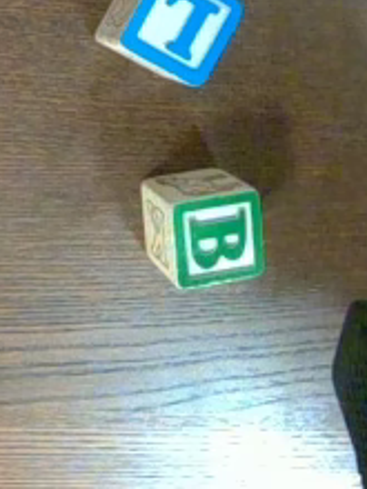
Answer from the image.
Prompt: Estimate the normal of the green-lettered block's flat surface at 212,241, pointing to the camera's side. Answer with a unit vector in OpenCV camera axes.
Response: x=0.34, y=0.31, z=-0.89

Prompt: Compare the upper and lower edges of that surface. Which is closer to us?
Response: the upper edge

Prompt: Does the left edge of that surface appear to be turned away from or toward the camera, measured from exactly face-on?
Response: toward the camera

